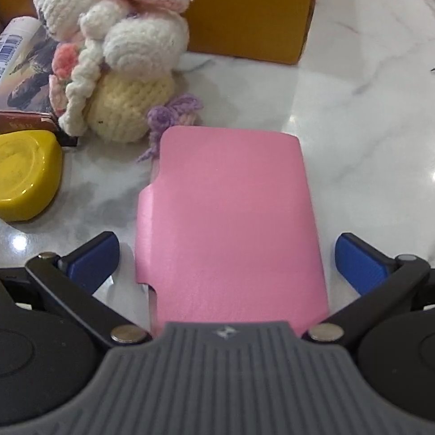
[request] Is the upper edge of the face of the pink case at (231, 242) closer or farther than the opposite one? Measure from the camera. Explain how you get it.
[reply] Normal (right, down, forward): x=0.08, y=-0.41, z=-0.91
Result: Farther.
